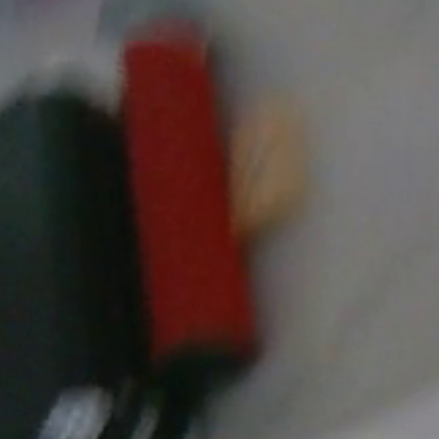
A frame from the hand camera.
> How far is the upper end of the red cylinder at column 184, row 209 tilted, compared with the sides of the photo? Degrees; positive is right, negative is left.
-8
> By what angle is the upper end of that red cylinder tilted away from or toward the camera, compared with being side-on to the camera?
41 degrees away.
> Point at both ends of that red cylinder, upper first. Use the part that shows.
column 158, row 22 and column 209, row 385
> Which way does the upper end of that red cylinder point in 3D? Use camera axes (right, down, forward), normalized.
x=-0.09, y=-0.77, z=0.63
